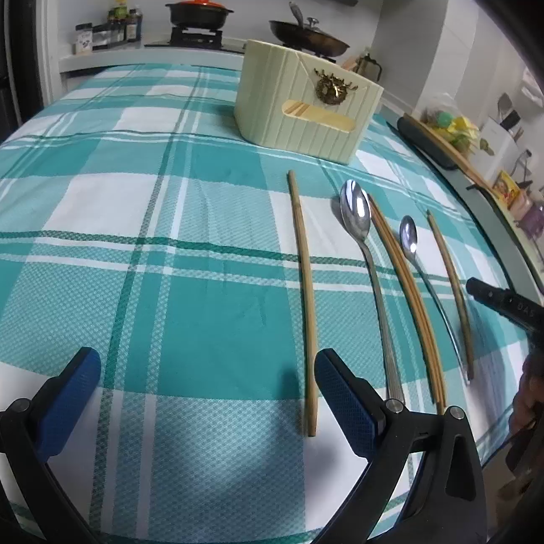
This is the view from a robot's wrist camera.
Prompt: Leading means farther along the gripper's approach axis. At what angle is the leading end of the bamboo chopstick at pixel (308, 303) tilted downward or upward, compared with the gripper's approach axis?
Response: 39° up

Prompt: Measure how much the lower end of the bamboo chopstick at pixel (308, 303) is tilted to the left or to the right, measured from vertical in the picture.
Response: 4° right

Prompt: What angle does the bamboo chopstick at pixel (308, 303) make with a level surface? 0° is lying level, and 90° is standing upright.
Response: 0°

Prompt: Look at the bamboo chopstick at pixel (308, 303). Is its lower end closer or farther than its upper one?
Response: Closer

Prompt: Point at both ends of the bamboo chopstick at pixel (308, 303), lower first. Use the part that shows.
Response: (308, 436) and (289, 170)

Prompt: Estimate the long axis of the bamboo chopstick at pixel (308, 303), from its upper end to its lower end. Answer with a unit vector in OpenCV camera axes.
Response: (0.01, 0.79, -0.61)

